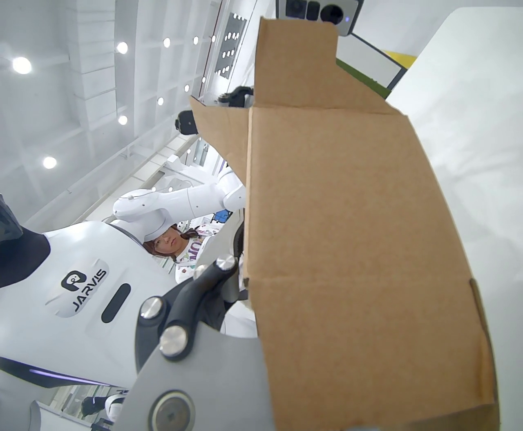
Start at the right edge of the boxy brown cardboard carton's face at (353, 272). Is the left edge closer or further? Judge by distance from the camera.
Closer
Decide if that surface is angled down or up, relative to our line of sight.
Up
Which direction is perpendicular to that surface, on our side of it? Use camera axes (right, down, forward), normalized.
[0.08, -0.39, -0.92]
